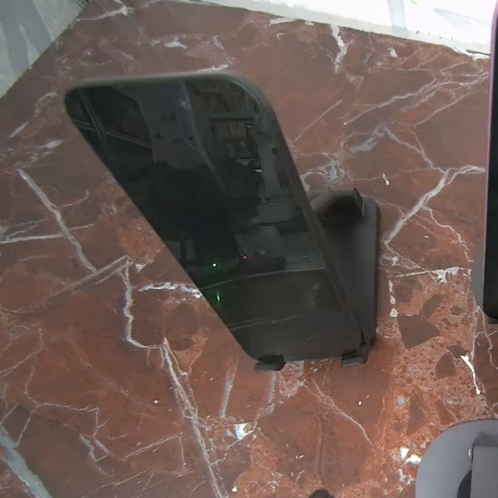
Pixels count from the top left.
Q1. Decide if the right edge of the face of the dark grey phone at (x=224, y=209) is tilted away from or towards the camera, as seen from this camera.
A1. Towards.

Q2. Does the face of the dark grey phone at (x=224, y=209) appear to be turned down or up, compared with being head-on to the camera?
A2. Down.

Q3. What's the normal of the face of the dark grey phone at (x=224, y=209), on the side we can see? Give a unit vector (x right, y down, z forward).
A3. [-0.37, 0.59, -0.72]

